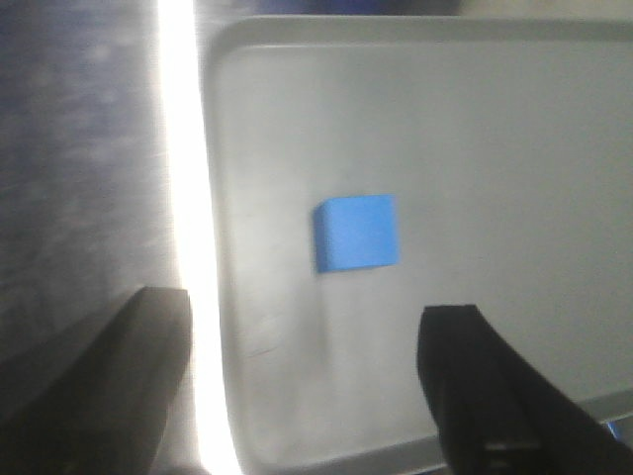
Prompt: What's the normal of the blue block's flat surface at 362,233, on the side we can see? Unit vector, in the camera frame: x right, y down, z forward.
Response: [0.17, -0.14, -0.98]

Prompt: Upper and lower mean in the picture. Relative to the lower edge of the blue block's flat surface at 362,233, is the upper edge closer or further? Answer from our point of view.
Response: further

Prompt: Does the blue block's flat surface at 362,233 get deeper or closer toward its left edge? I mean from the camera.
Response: closer

